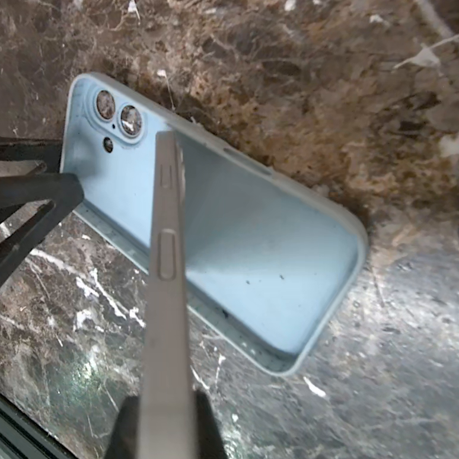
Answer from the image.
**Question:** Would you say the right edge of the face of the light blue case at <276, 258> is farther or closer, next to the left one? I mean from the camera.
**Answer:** closer

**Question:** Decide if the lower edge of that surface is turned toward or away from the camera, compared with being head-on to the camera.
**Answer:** away

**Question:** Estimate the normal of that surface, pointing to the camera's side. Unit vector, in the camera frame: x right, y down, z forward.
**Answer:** (-0.45, 0.28, -0.85)

